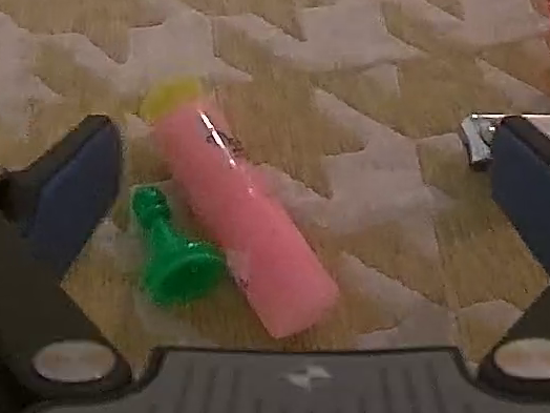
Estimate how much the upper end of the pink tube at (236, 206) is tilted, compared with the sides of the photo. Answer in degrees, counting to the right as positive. -31
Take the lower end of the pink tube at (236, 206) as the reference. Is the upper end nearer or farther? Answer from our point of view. farther
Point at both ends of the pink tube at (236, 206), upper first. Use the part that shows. (164, 84) and (311, 326)
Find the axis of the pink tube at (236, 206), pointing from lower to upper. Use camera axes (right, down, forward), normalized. x=-0.50, y=-0.81, z=0.30
